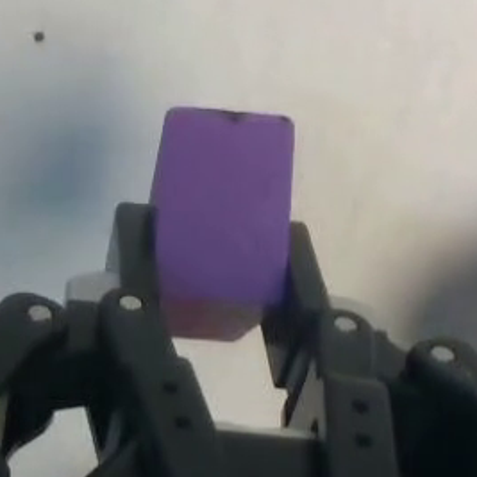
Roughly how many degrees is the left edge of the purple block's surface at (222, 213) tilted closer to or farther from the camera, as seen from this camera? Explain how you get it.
Normal (right, down, forward): [0.18, -0.35, -0.92]
Result: closer to the camera by 10 degrees
